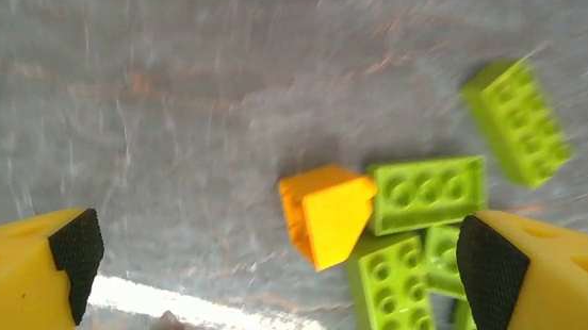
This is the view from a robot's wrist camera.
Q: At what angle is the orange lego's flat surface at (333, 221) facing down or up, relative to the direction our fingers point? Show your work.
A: Normal (right, down, forward): [0.33, 0.20, -0.92]
Fingers: [-0.02, -0.61, 0.79]
Result: Up by 26°
